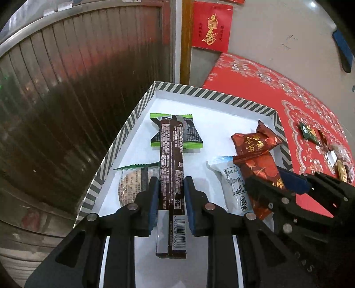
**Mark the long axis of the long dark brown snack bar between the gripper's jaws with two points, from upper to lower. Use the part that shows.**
(170, 119) and (172, 258)

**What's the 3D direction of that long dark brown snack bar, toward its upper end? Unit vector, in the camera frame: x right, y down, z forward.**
(-0.04, -0.86, 0.51)

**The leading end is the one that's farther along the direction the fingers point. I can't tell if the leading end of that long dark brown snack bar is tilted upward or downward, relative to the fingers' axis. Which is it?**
up

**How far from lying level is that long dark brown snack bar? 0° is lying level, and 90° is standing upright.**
5°

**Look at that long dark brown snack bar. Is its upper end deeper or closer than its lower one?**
deeper

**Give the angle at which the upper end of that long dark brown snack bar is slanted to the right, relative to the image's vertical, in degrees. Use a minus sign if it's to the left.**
-1

